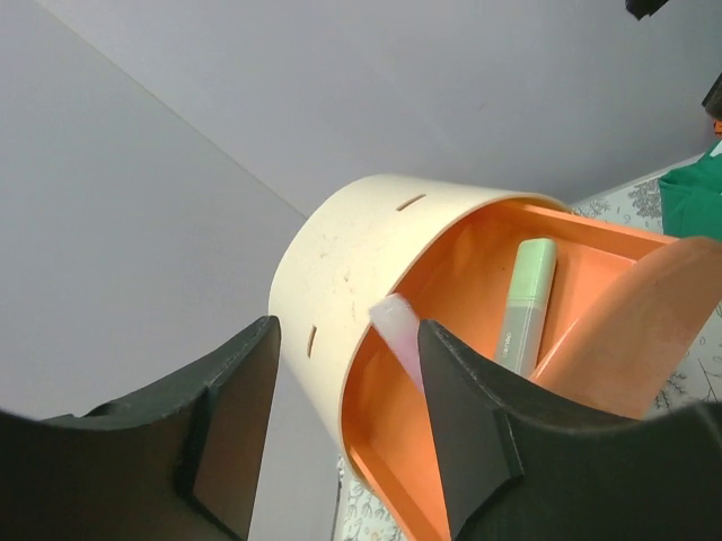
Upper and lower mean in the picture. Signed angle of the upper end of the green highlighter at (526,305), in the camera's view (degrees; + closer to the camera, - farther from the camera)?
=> -23
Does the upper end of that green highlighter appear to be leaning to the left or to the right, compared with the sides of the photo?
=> to the right
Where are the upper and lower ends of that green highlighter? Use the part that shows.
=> (538,237) and (513,374)
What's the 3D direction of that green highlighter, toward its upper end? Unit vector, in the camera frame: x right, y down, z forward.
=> [0.30, -0.88, 0.37]
